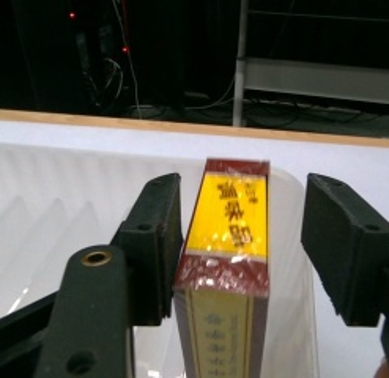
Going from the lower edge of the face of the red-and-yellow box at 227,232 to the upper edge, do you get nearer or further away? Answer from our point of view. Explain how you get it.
Normal (right, down, forward): x=-0.08, y=-0.75, z=-0.65
Result: further away
